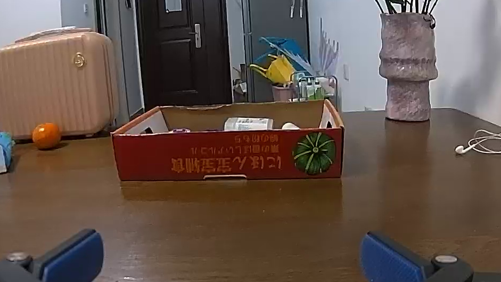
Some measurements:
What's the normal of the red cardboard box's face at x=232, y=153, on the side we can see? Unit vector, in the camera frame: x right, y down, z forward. [-0.08, 0.31, -0.95]
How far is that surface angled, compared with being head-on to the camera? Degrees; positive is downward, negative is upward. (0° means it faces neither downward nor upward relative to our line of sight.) 20
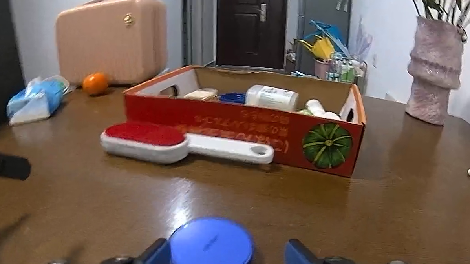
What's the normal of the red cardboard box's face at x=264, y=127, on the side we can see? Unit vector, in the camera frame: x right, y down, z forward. [-0.31, 0.38, -0.87]
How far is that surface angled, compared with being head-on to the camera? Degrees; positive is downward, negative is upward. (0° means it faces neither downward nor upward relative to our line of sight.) 22
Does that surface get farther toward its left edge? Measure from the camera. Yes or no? Yes.
